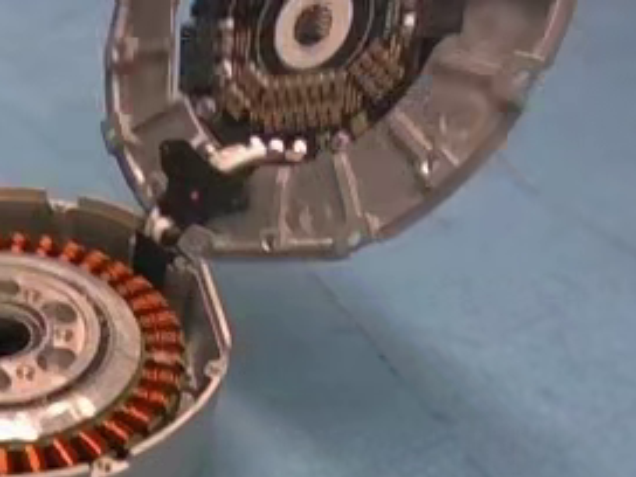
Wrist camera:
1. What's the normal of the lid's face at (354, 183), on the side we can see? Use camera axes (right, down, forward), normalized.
(-0.34, -0.30, -0.89)
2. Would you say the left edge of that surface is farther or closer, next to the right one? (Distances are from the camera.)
Farther
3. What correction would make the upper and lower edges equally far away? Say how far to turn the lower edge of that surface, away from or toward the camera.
Turn it away from the camera by 21 degrees
